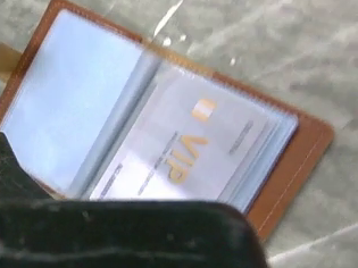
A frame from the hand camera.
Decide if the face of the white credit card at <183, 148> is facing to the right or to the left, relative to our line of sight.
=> to the left
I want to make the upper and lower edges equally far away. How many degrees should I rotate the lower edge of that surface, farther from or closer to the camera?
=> turn it farther from the camera by 4°
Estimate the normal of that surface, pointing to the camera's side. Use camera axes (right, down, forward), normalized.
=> x=-0.25, y=-0.10, z=-0.96
